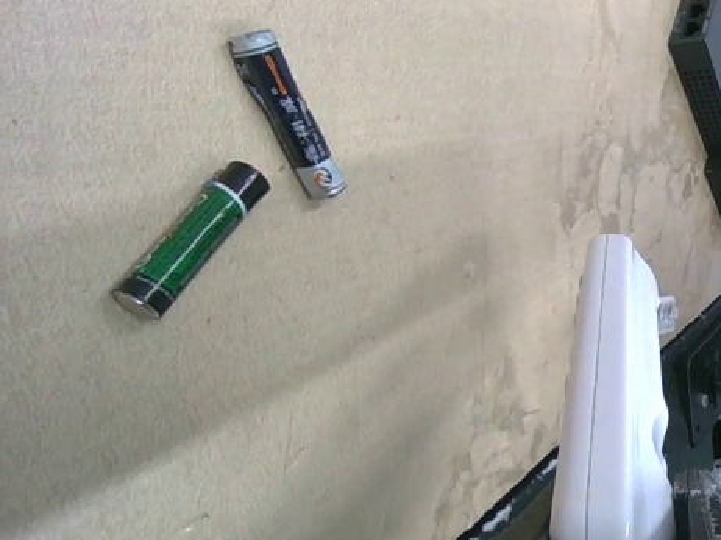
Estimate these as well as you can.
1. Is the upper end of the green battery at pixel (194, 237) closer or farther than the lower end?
farther
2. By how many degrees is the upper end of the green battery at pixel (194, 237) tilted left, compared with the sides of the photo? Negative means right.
-39
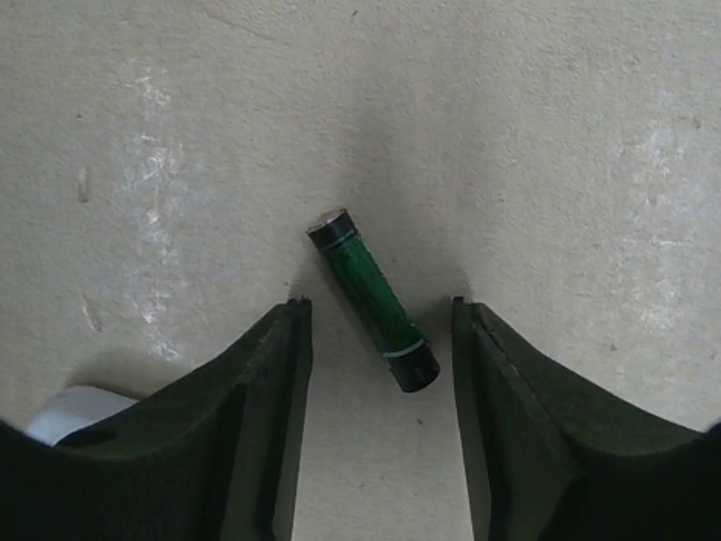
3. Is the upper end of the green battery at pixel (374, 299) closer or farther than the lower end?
closer
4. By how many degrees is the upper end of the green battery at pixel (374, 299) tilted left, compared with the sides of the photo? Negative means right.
31
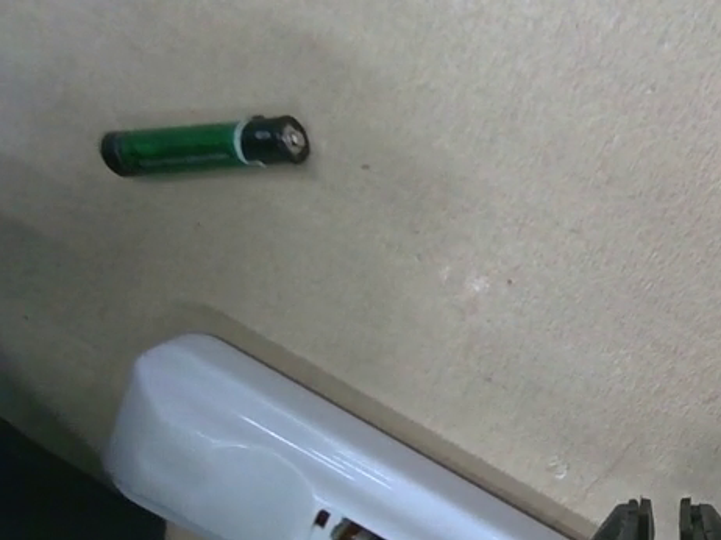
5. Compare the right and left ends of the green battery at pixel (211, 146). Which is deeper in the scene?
left
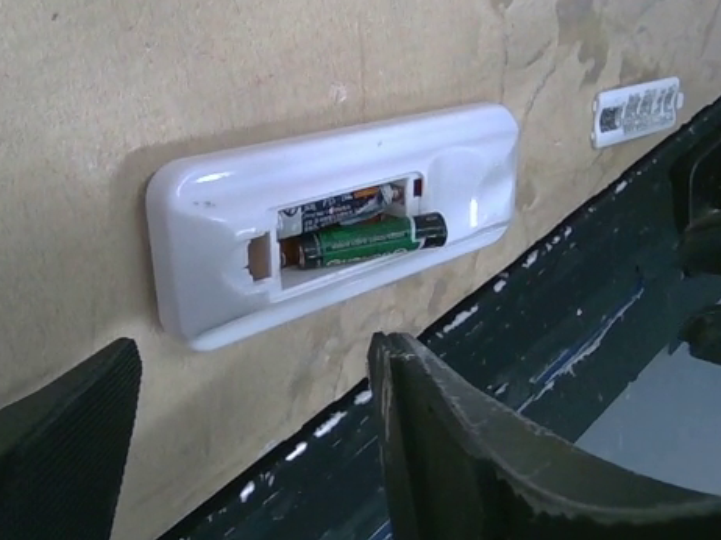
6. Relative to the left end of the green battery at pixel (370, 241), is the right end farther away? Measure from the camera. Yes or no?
yes
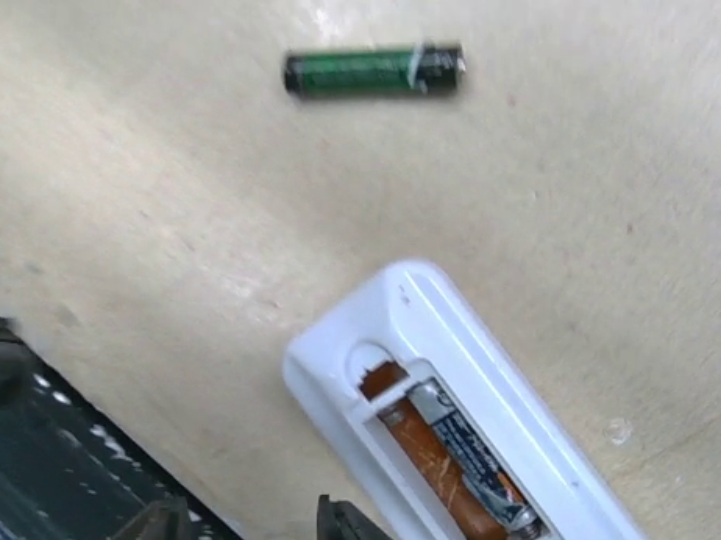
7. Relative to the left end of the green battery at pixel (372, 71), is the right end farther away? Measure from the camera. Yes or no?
no
